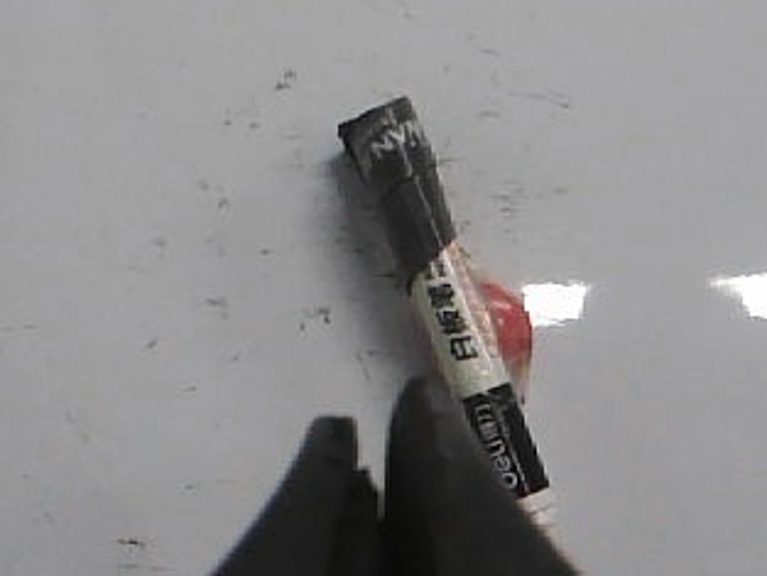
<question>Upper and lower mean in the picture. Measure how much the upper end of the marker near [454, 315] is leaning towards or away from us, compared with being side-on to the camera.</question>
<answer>3° away</answer>
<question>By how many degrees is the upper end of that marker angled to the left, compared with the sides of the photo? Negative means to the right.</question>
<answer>22</answer>
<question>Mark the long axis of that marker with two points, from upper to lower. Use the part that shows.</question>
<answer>[372, 109] and [540, 528]</answer>
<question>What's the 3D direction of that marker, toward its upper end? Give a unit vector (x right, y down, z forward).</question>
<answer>x=-0.37, y=-0.93, z=0.09</answer>
